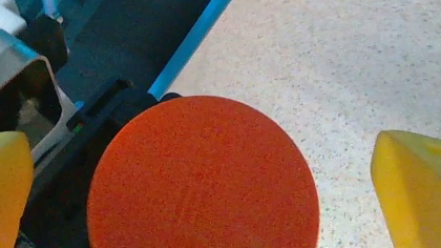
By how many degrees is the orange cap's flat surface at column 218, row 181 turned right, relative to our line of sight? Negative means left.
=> 4
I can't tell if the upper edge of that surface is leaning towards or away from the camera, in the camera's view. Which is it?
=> away from the camera
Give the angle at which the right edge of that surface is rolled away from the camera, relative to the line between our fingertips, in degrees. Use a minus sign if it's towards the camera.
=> 2
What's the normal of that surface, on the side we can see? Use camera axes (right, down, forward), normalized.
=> x=0.07, y=-0.31, z=-0.95
